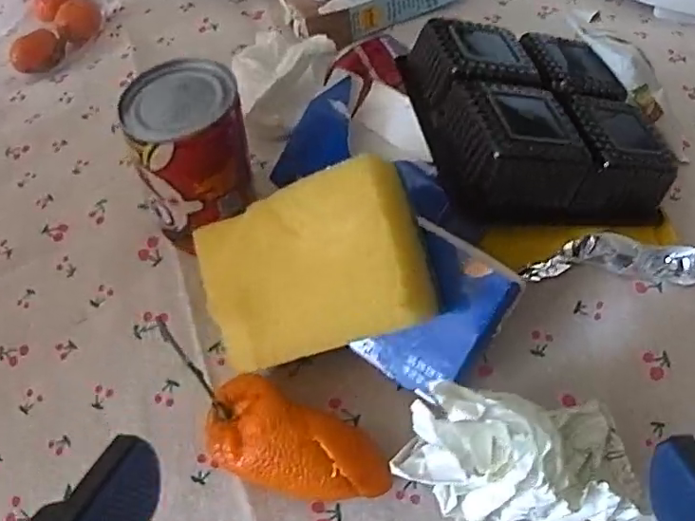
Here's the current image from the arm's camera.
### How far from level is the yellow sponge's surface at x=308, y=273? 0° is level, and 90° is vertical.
43 degrees

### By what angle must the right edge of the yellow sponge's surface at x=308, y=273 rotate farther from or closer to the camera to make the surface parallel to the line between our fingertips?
turn it farther from the camera by 24 degrees

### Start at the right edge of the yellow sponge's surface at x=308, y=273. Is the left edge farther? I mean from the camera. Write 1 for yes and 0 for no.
1

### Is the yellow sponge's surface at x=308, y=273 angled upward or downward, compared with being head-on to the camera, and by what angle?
down by 5 degrees

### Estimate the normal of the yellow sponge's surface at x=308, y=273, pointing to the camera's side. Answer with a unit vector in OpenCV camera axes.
(-0.48, 0.05, -0.88)

